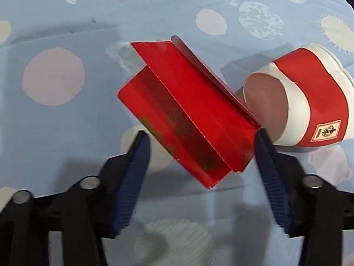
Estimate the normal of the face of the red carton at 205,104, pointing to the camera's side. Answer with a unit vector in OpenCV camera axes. [0.47, -0.45, -0.76]
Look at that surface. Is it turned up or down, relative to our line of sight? up
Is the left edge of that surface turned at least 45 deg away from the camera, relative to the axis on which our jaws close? no
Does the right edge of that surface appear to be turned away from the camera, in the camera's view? yes
